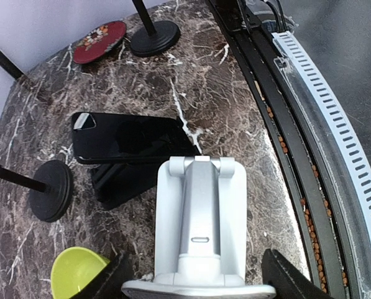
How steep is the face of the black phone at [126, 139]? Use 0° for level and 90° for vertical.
49°.
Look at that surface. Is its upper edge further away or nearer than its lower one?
Further away.
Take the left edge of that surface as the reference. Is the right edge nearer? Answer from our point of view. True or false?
False.
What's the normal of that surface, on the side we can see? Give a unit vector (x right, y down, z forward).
[0.47, -0.65, -0.59]
